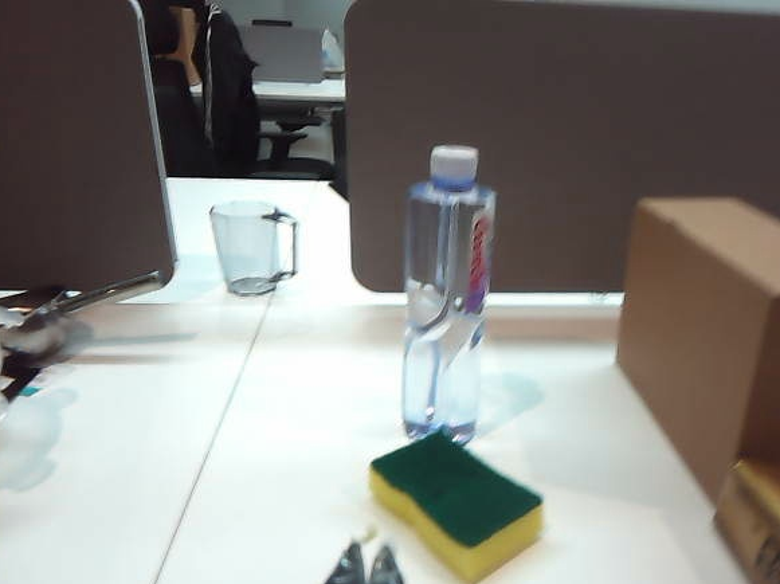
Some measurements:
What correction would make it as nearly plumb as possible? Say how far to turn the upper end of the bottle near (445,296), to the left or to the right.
0°
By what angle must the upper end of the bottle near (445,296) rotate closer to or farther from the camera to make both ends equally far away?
turn it 23° farther from the camera
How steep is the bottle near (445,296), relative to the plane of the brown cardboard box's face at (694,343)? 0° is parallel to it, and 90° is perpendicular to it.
2°
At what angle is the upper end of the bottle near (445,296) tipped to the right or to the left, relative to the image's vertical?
3° right
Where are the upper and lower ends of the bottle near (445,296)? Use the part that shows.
(452,146) and (438,442)
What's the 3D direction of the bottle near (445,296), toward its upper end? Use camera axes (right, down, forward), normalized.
[0.01, -0.93, -0.37]
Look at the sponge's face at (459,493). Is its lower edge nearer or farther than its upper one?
nearer
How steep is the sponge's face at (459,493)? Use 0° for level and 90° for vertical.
0°
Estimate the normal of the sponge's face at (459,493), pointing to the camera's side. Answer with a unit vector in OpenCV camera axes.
[0.00, -0.93, -0.37]
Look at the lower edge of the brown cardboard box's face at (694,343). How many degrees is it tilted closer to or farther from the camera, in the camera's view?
4° farther
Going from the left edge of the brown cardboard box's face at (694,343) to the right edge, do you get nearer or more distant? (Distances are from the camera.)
nearer
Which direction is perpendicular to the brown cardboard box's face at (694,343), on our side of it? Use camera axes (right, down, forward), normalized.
[-1.00, 0.02, 0.04]
